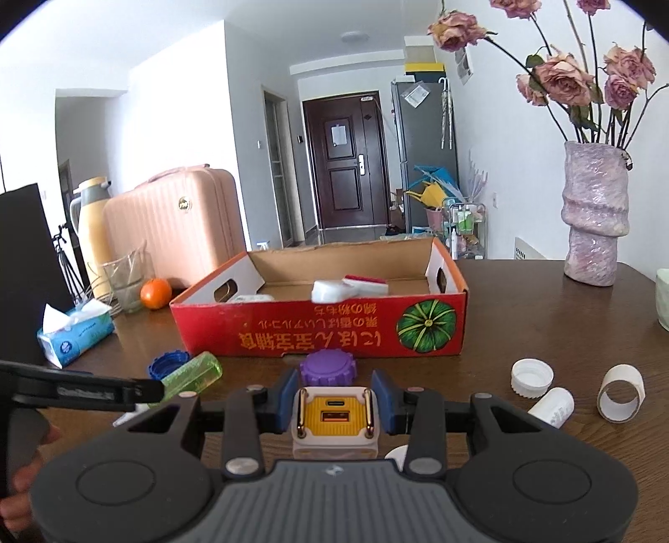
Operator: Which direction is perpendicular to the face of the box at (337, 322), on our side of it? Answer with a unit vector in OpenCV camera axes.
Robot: (-0.15, 0.37, -0.91)
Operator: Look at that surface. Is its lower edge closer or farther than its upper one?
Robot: Farther.
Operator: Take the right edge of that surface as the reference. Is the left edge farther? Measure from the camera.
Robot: Yes.
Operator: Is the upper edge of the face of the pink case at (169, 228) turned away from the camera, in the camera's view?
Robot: No.
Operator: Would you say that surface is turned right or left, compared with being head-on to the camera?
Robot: Left.
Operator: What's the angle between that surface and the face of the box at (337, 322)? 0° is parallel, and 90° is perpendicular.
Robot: 2°.
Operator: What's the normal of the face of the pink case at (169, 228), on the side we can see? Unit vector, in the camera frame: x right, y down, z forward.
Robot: (-0.14, 0.34, -0.93)
